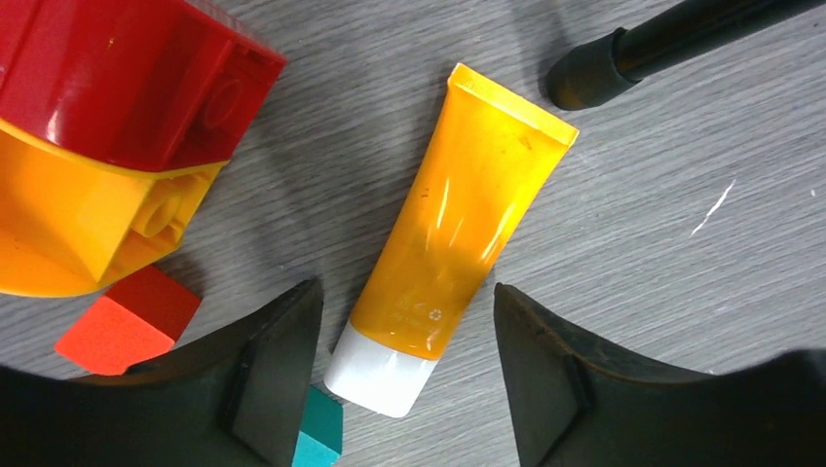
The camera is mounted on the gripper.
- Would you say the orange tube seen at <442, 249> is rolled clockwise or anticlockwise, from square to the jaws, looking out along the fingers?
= clockwise
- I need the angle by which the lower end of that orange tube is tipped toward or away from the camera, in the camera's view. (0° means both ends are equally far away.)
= away from the camera by 11 deg
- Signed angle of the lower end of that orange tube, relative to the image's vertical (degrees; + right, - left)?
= -28
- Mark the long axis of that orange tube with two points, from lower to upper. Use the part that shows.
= <358, 402> and <525, 95>
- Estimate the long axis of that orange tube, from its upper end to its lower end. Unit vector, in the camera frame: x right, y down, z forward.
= x=-0.46, y=0.87, z=0.17
